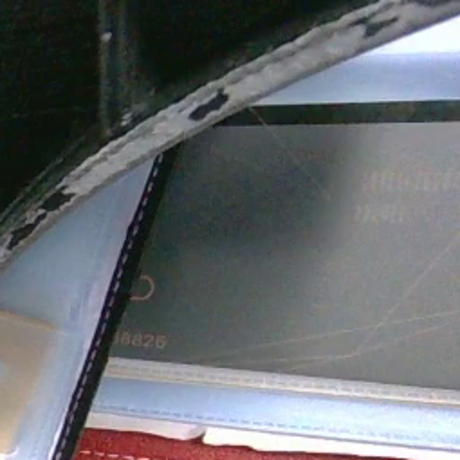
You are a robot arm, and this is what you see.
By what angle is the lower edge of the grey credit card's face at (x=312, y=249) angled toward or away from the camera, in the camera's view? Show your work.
Normal (right, down, forward): x=0.16, y=-0.22, z=-0.96
Result: toward the camera by 11 degrees
